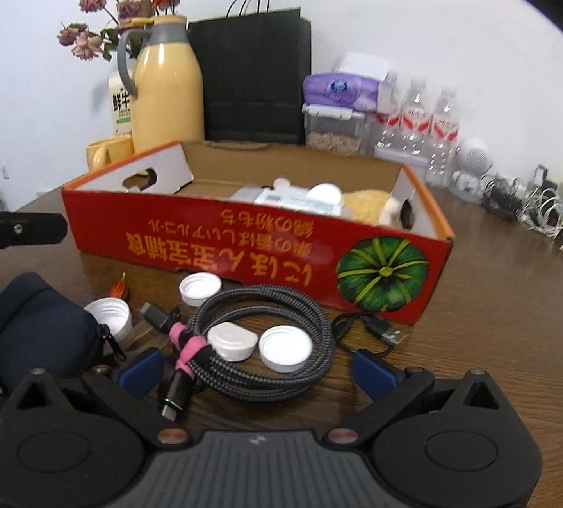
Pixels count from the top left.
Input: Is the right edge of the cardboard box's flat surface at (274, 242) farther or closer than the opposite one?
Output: closer
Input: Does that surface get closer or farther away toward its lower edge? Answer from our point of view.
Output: farther away
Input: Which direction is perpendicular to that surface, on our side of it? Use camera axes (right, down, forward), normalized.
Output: (-0.26, 0.52, -0.81)
